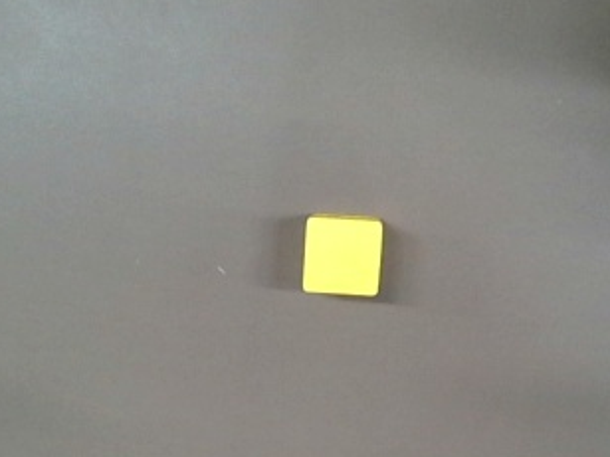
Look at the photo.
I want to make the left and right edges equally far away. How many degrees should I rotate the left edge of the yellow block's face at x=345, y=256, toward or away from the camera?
Turn it 1° toward the camera
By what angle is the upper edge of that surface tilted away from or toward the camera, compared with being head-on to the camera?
6° toward the camera
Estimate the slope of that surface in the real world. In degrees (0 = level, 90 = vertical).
1°
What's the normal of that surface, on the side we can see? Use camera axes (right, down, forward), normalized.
[-0.08, 0.07, -0.99]
